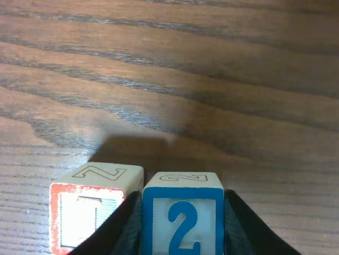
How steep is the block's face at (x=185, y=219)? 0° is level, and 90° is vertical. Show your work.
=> Normal (right, down, forward): x=-0.05, y=-0.02, z=-1.00
Up: x=-0.12, y=0.12, z=-0.99
Result: 9 deg
